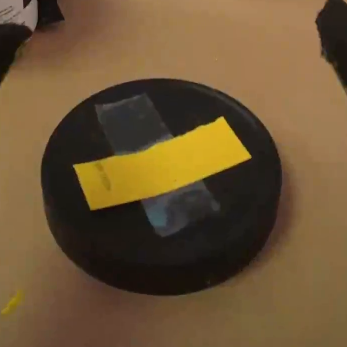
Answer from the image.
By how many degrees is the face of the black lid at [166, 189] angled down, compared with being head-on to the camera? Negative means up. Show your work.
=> Normal (right, down, forward): x=0.03, y=-0.64, z=-0.77
Result: -38
